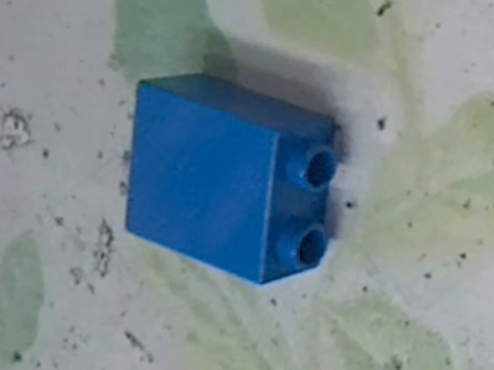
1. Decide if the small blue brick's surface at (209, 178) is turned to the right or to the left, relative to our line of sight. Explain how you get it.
Normal (right, down, forward): (-0.74, 0.14, -0.66)
Result: left
